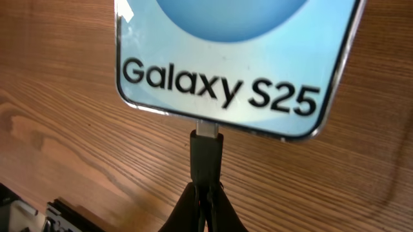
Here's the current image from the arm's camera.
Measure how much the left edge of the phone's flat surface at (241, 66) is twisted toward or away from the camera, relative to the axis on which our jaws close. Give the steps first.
Normal (right, down, forward): [-0.25, 0.24, -0.94]
Line between the fingertips: [1.00, 0.01, 0.00]
Result: 15 degrees away.
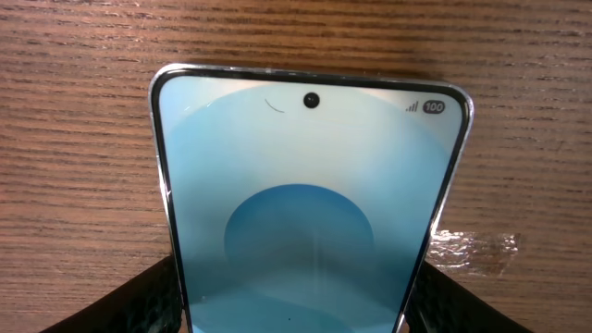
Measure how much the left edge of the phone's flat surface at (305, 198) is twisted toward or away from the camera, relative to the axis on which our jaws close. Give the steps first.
Normal (right, down, forward): [-0.01, 0.43, -0.90]
Line between the fingertips: [1.00, 0.01, 0.00]
Result: 0 degrees.
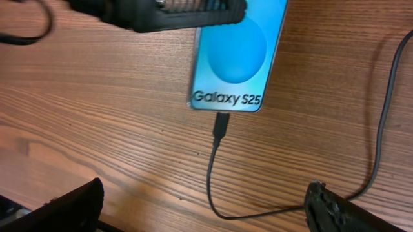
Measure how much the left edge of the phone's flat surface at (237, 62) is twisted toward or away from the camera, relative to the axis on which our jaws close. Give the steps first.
Normal (right, down, forward): [0.24, 0.33, -0.91]
Line between the fingertips: [1.00, 0.01, 0.00]
Result: 14 degrees toward.
